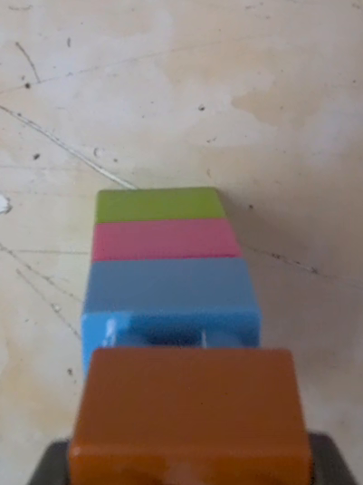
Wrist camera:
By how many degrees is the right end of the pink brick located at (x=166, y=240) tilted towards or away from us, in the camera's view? 7° away from us
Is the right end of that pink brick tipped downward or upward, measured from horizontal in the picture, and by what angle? 2° upward
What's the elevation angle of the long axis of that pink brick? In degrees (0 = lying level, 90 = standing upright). 2°
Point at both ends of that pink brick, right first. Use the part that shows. (x=240, y=237) and (x=92, y=242)
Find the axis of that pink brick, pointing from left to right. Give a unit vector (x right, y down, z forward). [0.99, -0.04, 0.14]
